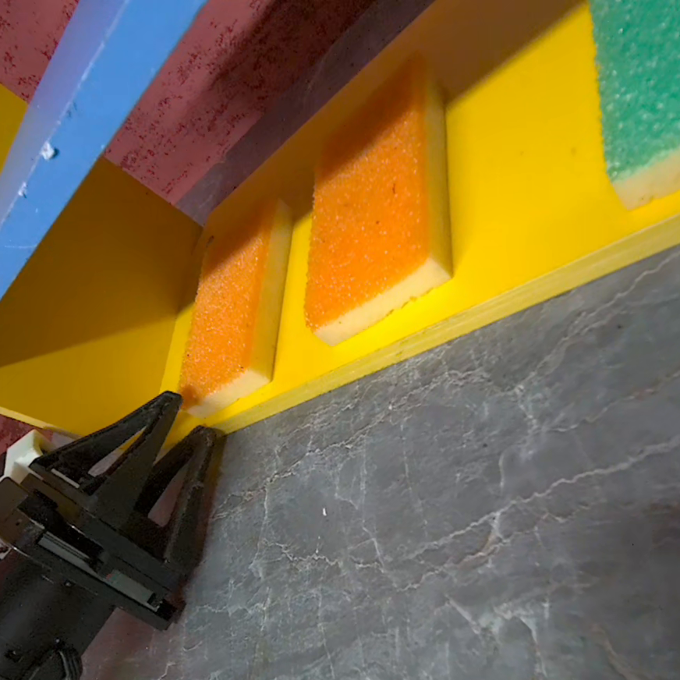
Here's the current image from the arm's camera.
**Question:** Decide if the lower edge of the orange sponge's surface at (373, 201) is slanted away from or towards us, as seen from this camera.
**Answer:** towards us

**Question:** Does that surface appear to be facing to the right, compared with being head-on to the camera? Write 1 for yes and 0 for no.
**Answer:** 0

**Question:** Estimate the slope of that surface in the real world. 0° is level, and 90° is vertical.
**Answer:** 1 degree

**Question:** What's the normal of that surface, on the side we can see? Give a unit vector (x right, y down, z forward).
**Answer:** [-0.71, -0.42, -0.56]

